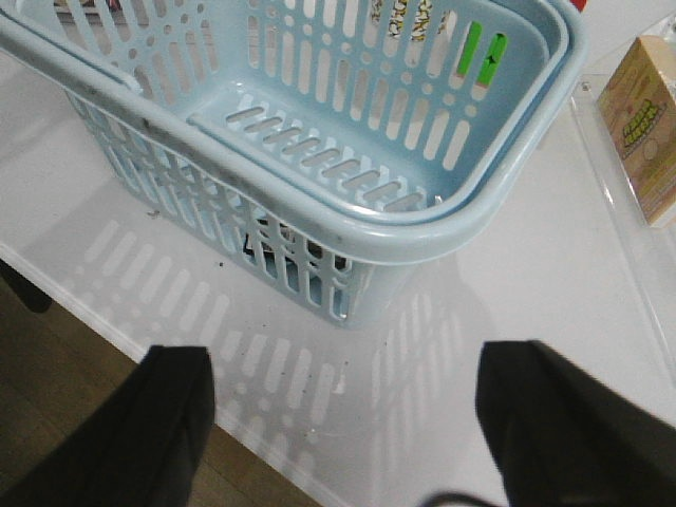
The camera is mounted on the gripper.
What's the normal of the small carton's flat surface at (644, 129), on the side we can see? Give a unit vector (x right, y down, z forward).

(-0.99, -0.03, -0.11)

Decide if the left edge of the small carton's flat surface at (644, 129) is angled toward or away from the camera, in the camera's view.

Away

